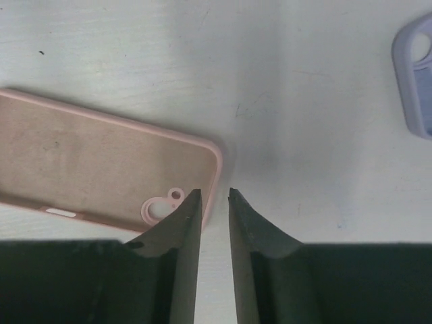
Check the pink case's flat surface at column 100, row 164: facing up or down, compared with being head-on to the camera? down
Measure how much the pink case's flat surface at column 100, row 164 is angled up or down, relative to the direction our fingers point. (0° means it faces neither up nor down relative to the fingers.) 32° up
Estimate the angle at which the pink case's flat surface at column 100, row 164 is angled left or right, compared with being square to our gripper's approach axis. 3° right
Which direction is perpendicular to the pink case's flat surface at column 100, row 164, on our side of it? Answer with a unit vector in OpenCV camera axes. [0.03, 0.30, -0.95]
